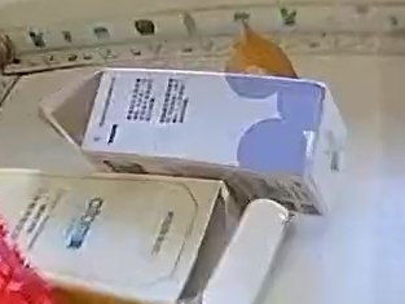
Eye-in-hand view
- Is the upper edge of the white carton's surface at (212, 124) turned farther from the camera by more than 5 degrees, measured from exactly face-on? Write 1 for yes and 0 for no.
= 1
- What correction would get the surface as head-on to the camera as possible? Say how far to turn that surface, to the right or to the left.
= turn it 22 degrees to the right
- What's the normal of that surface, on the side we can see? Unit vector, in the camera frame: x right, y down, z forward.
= (-0.35, -0.42, -0.84)
